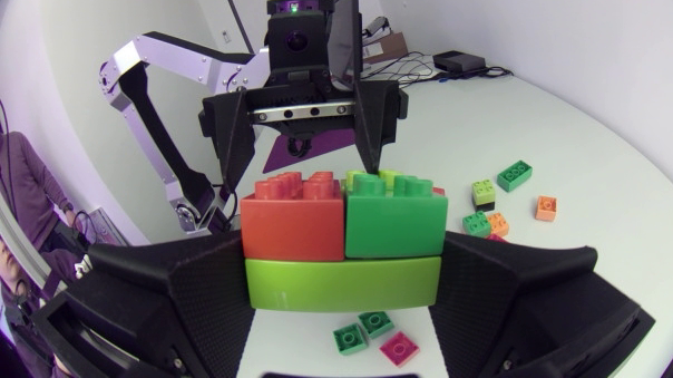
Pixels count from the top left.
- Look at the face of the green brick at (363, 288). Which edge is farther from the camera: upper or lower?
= lower
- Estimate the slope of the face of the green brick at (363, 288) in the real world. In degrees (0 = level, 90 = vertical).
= 67°
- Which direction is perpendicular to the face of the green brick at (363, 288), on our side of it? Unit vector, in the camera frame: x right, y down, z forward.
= [0.02, 0.22, -0.97]
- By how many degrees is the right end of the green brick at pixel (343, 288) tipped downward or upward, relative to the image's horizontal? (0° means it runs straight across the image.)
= up by 1°
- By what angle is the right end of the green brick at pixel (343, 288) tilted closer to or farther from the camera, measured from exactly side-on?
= farther by 1°
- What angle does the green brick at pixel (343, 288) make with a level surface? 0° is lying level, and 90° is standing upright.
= 19°
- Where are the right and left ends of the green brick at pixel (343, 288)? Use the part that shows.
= (442, 280) and (244, 283)
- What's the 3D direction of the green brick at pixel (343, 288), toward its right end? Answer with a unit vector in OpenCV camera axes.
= [1.00, -0.01, 0.00]
